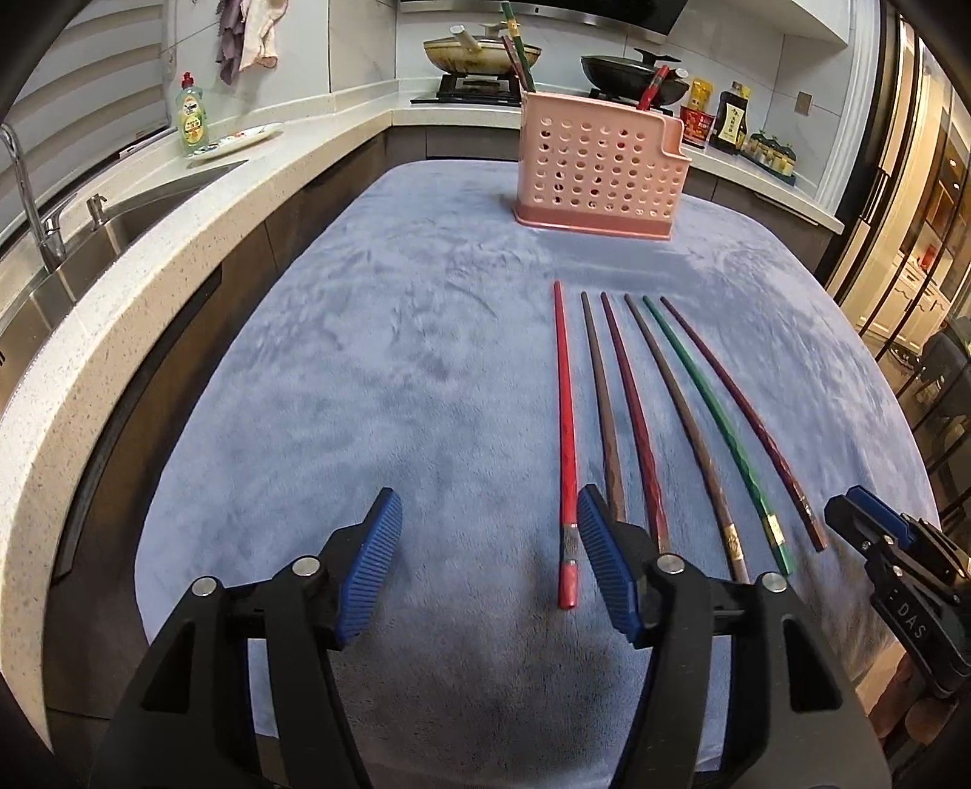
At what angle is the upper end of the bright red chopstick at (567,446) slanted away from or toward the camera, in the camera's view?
41° away from the camera
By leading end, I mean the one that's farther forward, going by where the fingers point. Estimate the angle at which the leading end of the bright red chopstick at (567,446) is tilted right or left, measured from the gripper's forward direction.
7° right
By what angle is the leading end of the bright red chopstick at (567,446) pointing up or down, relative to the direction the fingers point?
34° up
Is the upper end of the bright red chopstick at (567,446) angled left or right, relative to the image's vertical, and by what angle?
2° left
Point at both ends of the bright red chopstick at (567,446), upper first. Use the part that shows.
(556,281) and (567,610)
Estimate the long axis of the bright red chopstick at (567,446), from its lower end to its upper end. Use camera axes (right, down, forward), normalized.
x=0.10, y=-0.76, z=0.64
